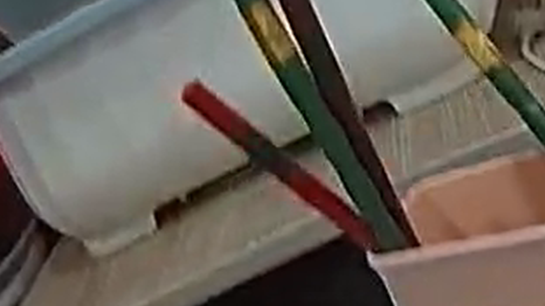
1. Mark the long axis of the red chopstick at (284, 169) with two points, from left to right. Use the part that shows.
(183, 85) and (386, 253)
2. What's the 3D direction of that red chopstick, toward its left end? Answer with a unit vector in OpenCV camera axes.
(-0.75, -0.61, -0.25)
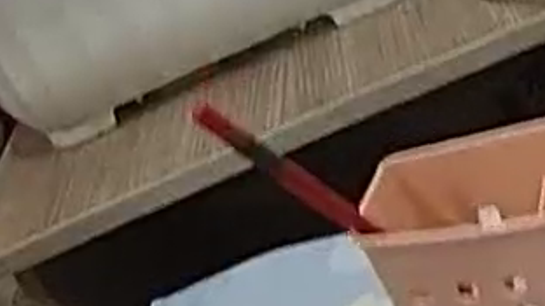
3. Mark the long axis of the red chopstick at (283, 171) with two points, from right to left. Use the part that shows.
(374, 235) and (192, 105)
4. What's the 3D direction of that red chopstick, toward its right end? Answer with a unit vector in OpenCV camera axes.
(0.75, 0.53, 0.39)
